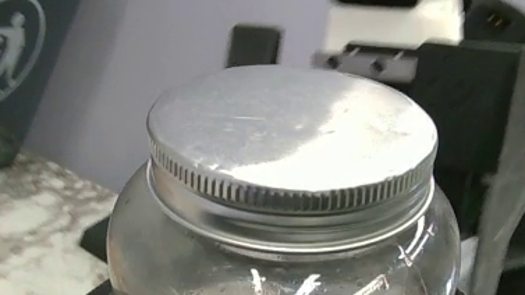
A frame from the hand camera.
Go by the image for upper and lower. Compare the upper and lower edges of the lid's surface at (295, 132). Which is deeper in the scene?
the upper edge
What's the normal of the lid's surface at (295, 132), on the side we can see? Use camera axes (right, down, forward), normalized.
[0.04, -0.88, -0.47]
